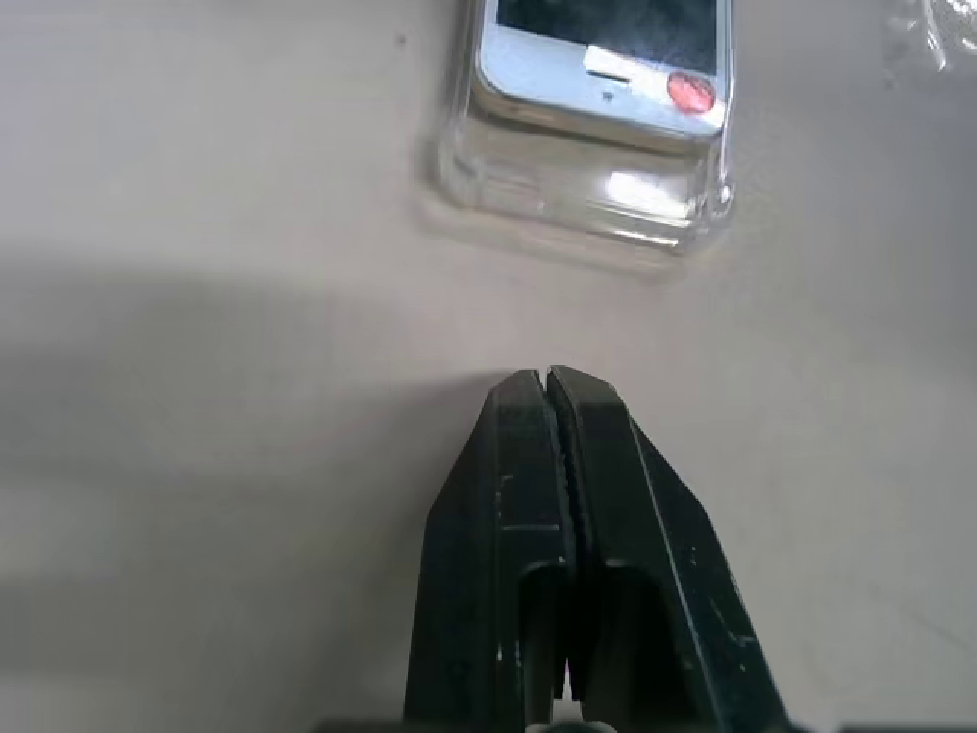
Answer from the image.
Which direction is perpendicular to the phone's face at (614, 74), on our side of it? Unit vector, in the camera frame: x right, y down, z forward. [0.14, -0.23, -0.96]
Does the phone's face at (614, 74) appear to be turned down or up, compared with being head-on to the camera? Up
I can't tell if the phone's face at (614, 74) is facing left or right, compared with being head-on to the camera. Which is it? Right
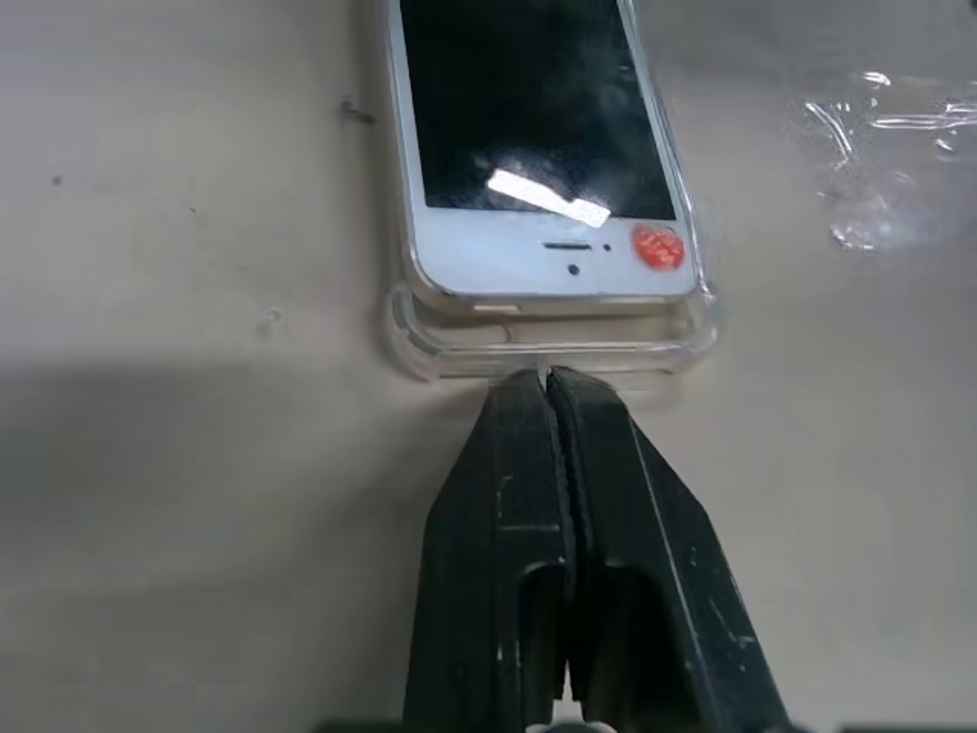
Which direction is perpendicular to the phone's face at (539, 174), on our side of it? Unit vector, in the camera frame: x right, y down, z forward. [0.24, -0.33, -0.91]
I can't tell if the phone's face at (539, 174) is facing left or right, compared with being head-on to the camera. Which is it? Right
